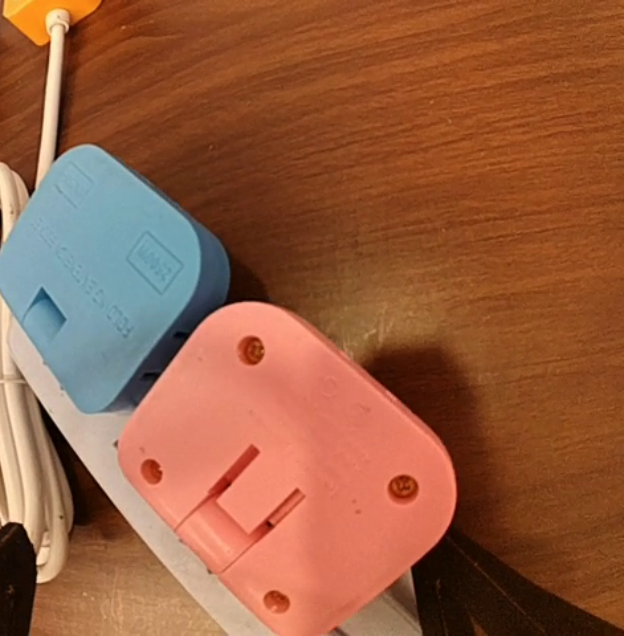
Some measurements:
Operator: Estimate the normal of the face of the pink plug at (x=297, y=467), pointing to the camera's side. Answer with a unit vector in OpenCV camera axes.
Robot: (-0.26, -0.08, -0.96)
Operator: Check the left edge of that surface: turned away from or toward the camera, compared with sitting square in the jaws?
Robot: Away
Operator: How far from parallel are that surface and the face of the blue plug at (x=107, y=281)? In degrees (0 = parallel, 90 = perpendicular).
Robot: 6°
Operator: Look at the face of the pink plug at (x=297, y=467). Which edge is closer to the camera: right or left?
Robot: Right
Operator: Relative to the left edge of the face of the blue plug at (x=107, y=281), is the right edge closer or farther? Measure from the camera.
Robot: Closer
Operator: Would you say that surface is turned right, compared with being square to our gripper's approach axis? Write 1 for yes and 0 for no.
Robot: 0
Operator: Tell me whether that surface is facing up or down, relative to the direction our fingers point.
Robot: Up
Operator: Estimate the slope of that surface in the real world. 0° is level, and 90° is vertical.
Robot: 5°
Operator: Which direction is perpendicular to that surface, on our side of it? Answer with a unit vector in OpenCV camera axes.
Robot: (-0.16, -0.08, -0.98)
